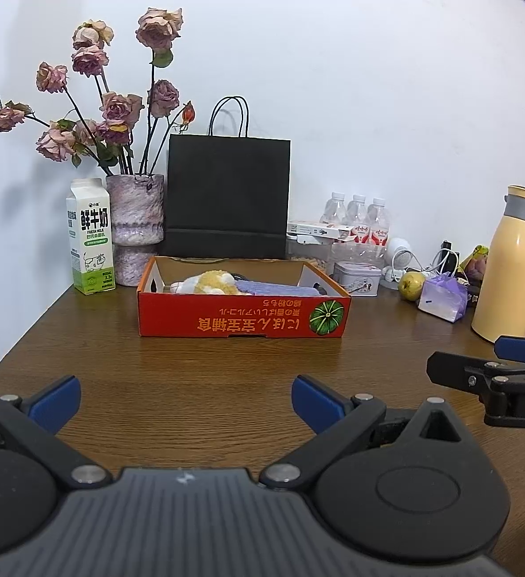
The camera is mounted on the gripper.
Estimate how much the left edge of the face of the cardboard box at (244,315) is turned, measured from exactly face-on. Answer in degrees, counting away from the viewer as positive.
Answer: -10
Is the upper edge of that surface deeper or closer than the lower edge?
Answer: closer
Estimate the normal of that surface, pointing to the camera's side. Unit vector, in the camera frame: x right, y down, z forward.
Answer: (0.21, 0.37, -0.90)
